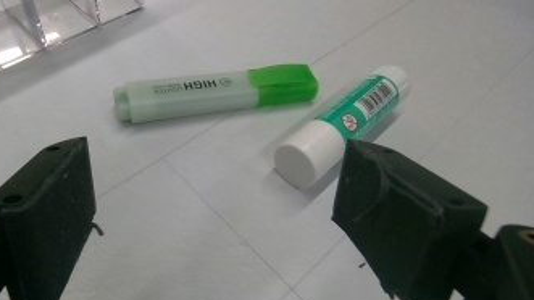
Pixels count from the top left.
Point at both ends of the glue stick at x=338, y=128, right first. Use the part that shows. x=405, y=72 and x=281, y=176
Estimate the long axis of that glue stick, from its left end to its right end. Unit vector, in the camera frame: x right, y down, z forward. (0.65, -0.51, 0.56)
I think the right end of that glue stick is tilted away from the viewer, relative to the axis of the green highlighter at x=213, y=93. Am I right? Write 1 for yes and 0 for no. 1
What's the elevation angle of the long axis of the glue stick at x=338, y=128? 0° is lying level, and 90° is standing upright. 2 degrees.
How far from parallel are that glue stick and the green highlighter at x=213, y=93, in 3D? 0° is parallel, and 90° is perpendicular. 29 degrees.
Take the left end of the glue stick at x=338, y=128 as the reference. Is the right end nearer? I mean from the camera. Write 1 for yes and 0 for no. 0
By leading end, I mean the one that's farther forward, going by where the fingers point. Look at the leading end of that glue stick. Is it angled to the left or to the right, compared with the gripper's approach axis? Right.
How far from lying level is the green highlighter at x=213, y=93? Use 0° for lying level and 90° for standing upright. 1 degree.
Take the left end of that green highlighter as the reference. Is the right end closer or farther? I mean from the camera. Farther.
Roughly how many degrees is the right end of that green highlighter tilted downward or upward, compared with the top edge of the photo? Up by 6 degrees.
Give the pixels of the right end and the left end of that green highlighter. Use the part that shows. x=317, y=82 and x=115, y=104
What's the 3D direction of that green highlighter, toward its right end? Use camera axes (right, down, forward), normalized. (0.91, -0.12, 0.39)
